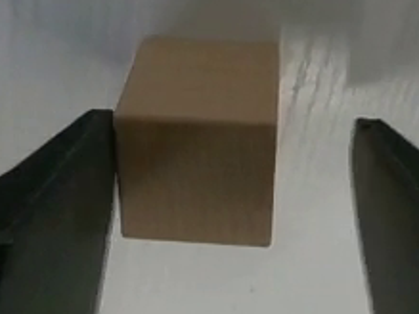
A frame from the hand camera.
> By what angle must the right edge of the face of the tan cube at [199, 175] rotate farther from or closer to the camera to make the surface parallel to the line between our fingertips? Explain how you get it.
Normal (right, down, forward): x=-0.08, y=0.57, z=-0.81
Line between the fingertips: x=1.00, y=0.00, z=-0.04
Result: Turn it farther from the camera by 3 degrees
